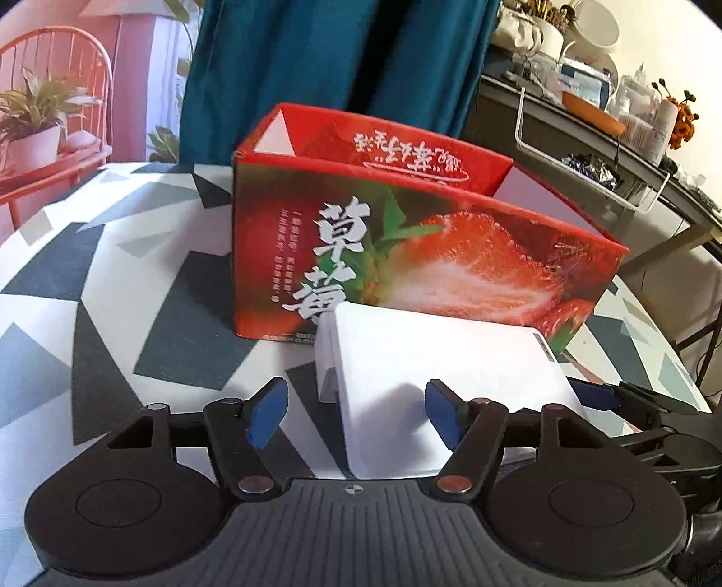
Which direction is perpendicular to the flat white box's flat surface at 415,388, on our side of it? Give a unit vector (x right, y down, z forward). x=0.26, y=-0.79, z=-0.55
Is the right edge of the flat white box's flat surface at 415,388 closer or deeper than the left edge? Deeper
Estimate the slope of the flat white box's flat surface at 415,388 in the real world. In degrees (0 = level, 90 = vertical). 4°
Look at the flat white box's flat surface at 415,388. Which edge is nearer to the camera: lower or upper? Lower
